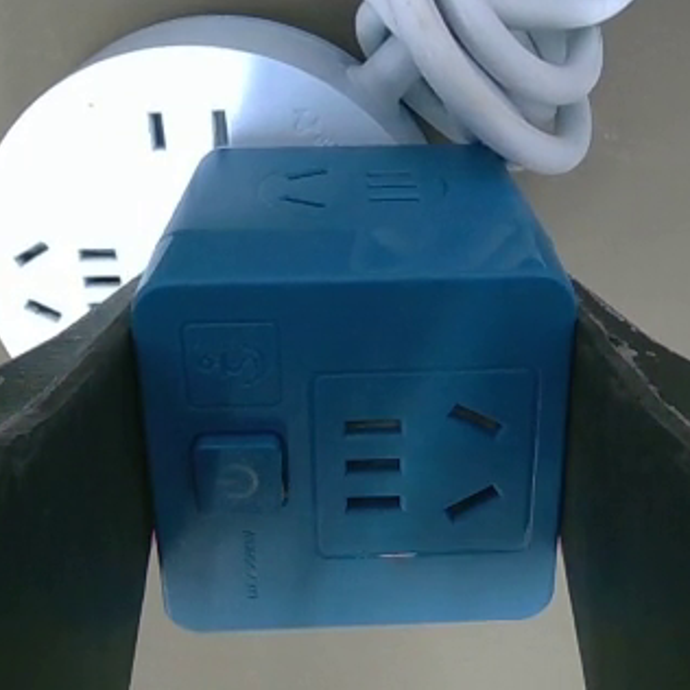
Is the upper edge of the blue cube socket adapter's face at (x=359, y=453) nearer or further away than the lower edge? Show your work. Normal (right, down, forward): x=0.00, y=0.44, z=-0.90
Result: Nearer.
